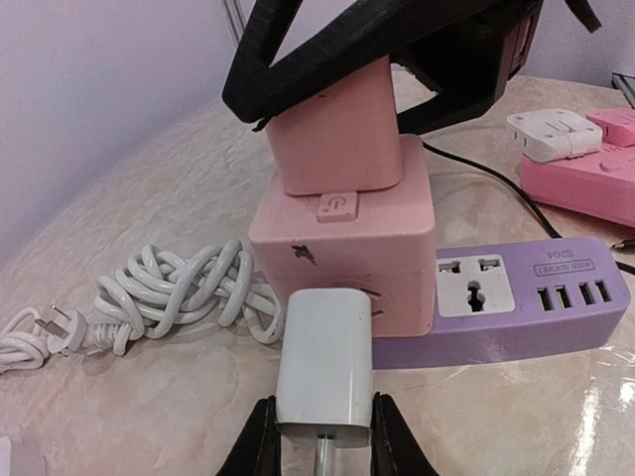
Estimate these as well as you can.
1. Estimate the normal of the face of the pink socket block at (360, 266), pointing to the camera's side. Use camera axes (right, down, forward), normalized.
[-0.15, 0.68, -0.72]
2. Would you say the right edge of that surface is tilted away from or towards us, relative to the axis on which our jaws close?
Towards.
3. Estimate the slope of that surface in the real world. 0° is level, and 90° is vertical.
89°.
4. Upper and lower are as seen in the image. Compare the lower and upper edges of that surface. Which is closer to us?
Upper.
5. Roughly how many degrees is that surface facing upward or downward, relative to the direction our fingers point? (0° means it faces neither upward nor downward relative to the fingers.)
17° down.
